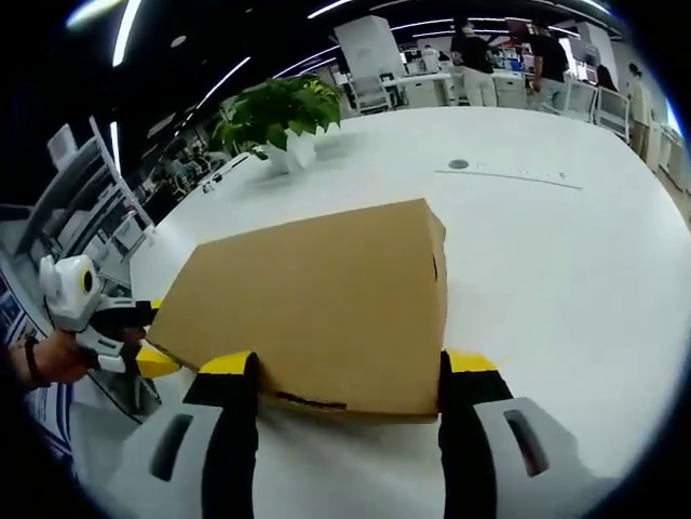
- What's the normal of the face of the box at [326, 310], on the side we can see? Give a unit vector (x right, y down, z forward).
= [-0.32, -0.67, -0.67]
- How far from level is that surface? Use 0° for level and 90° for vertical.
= 1 degree
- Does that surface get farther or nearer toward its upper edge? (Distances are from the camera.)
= Farther
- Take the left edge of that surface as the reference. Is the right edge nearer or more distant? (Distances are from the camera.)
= Nearer
